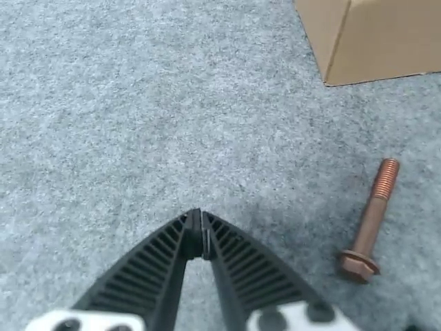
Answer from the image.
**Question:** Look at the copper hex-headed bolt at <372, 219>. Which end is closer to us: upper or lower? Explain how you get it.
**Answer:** Ends: lower <353, 280>; upper <391, 158>
Axis, upper to lower (right, down, forward): x=-0.48, y=0.75, z=-0.46
Result: lower

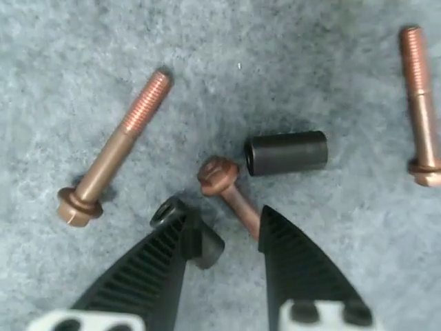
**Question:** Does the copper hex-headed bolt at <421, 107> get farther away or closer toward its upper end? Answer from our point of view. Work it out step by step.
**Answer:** Ends: upper <410, 26>; lower <431, 186>
Axis, lower to upper (right, down, forward): x=-0.27, y=-0.93, z=-0.23
Result: closer

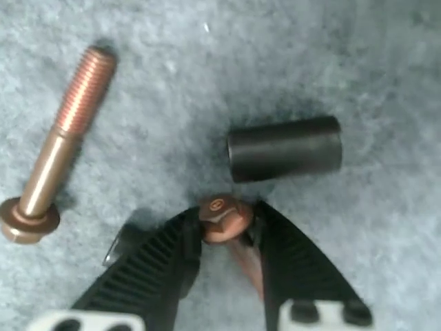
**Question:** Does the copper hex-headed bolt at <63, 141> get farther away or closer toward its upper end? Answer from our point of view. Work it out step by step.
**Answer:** Ends: upper <105, 47>; lower <19, 243>
Axis, lower to upper (right, down, forward): x=0.52, y=-0.79, z=-0.32
Result: closer

